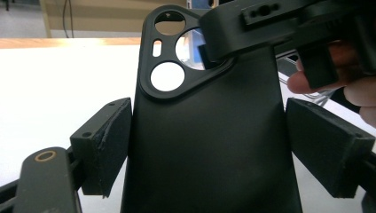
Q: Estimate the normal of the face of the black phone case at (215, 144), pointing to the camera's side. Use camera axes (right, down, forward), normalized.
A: (-0.05, -0.28, -0.96)
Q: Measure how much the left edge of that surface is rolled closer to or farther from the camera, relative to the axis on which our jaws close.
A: 3° farther from the camera
